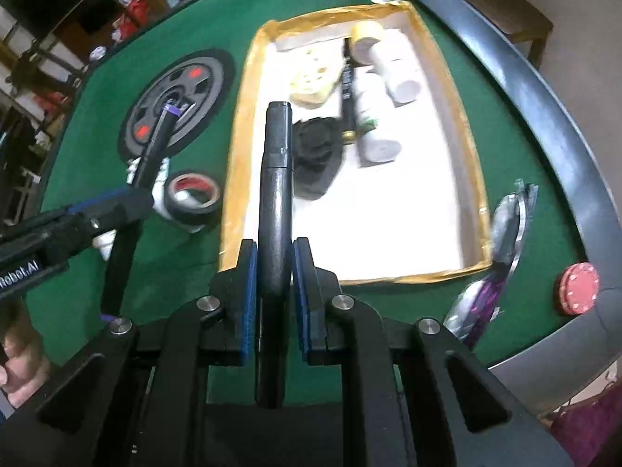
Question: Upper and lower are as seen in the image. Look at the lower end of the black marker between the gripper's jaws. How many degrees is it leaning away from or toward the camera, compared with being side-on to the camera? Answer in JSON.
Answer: {"direction": "toward", "degrees": 5}

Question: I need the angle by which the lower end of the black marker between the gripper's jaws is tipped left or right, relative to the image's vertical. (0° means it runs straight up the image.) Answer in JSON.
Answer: {"direction": "left", "degrees": 2}

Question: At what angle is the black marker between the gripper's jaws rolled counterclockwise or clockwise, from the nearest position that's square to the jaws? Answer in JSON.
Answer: {"direction": "clockwise", "degrees": 3}

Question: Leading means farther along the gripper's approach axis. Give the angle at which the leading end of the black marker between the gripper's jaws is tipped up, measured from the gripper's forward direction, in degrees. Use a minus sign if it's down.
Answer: 56

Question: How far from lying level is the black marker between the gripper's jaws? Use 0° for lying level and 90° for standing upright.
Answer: 9°

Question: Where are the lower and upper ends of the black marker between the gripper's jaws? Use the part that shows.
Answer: 267,408 and 279,101

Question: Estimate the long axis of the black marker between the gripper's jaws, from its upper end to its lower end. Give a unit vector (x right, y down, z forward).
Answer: x=-0.01, y=0.99, z=-0.14

